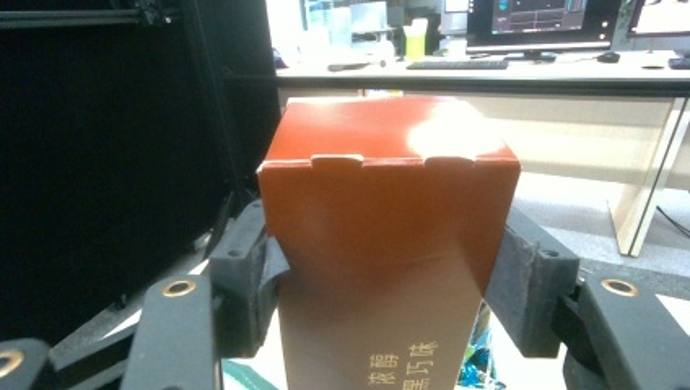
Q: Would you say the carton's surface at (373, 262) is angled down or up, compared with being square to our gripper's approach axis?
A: Down
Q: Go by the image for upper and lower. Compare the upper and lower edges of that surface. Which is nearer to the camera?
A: Upper
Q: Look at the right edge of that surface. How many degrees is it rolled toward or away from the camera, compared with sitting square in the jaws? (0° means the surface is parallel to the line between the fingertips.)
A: 2° away
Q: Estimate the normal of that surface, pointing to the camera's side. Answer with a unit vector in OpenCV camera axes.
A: [0.04, 0.48, -0.88]
